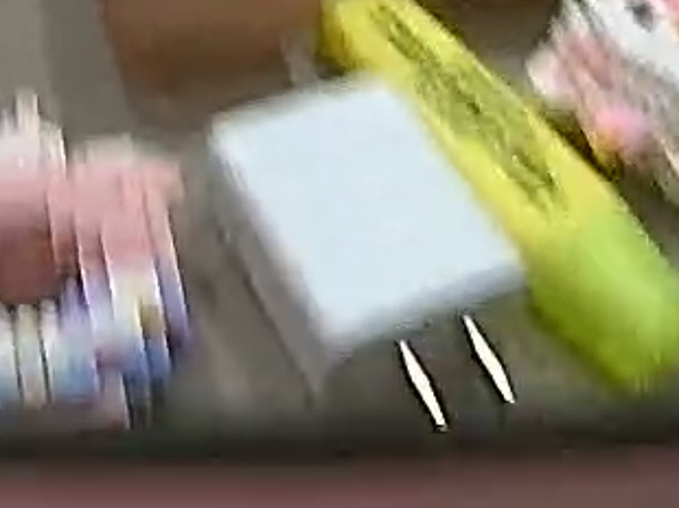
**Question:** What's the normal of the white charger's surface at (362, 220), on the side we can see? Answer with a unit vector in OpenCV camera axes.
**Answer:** [0.12, -0.58, -0.80]

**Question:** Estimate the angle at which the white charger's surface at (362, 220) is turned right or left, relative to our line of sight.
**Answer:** 10° right

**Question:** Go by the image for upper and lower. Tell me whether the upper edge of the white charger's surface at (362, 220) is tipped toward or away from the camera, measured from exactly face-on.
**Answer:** Away

